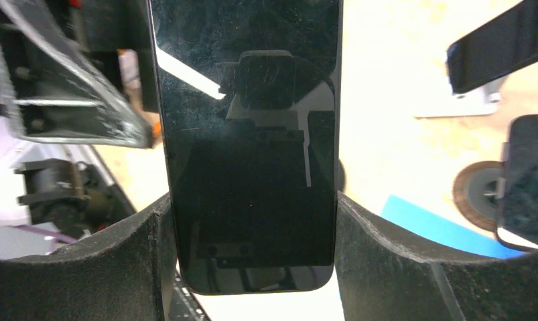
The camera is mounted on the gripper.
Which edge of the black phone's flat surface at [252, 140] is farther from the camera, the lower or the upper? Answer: Lower.
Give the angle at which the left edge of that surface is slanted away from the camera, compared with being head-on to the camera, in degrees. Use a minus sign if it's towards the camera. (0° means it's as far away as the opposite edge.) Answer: 0
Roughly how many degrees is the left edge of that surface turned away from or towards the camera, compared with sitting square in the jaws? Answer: 2° towards.
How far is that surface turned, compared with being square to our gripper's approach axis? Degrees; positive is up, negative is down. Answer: 36
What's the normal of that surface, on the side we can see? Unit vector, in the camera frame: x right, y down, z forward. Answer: x=0.06, y=0.24, z=-0.97
